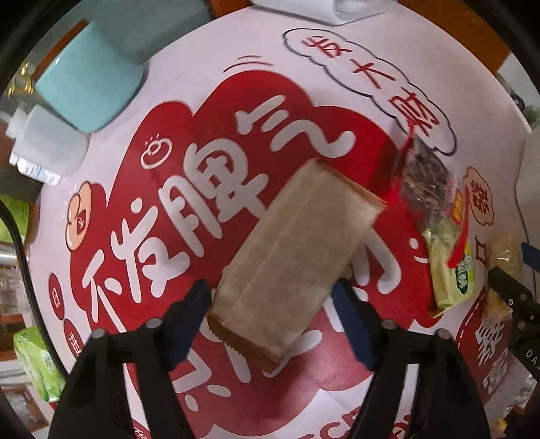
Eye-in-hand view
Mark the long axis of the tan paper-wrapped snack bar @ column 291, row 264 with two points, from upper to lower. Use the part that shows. column 347, row 175 and column 229, row 349
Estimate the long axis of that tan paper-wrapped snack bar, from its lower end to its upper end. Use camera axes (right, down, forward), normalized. (0.56, -0.83, 0.08)
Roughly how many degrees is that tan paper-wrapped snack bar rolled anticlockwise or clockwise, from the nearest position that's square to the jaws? clockwise by 35 degrees
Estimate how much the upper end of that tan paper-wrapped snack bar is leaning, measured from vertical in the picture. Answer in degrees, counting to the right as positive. 34
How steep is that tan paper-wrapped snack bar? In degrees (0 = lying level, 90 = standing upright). 1 degree
